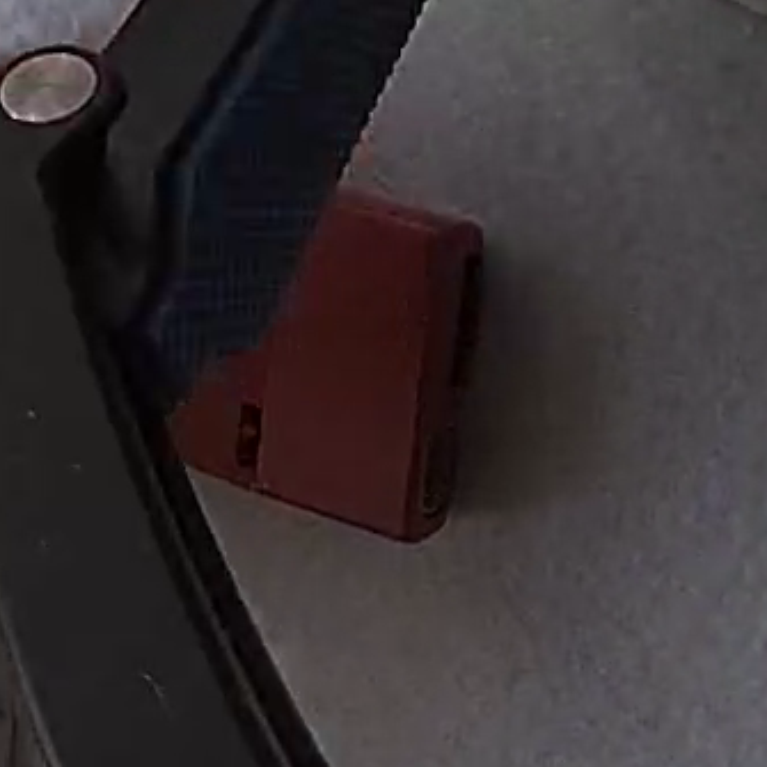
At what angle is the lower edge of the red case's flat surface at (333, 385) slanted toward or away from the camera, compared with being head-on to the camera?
Away by 11 degrees
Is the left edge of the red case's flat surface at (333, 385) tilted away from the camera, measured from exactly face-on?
Yes
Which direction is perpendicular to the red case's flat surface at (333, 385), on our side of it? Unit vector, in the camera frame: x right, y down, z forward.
(-0.42, 0.17, -0.89)
